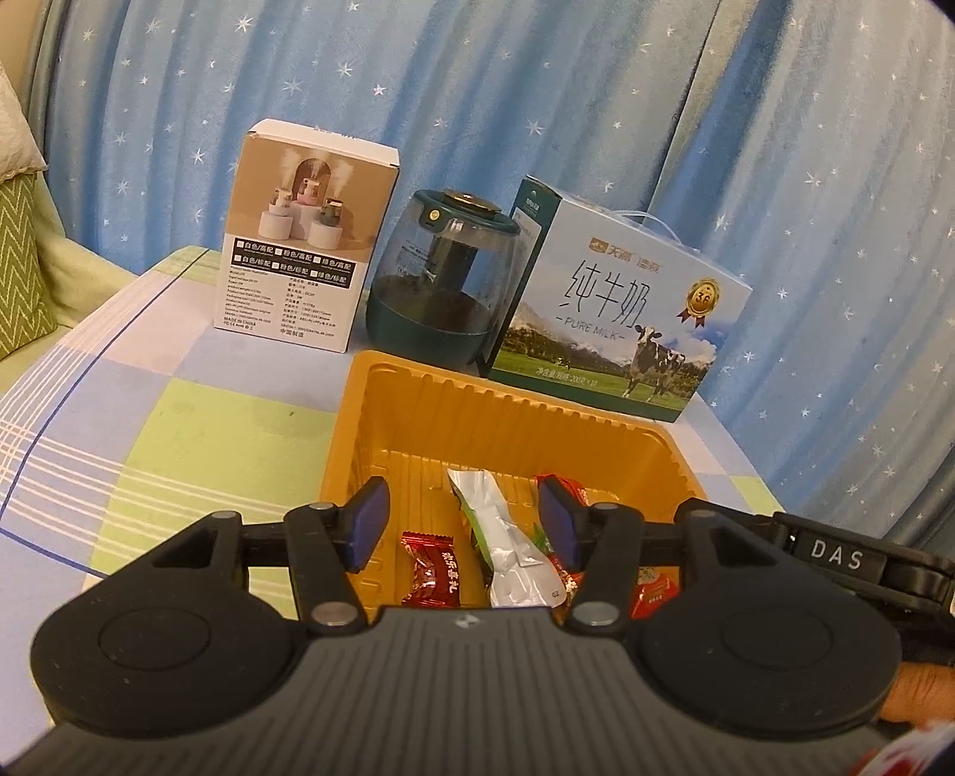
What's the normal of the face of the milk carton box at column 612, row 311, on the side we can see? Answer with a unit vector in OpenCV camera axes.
[0.17, 0.56, -0.81]
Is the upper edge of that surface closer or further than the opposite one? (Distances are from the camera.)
closer
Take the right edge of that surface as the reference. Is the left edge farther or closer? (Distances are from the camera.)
closer
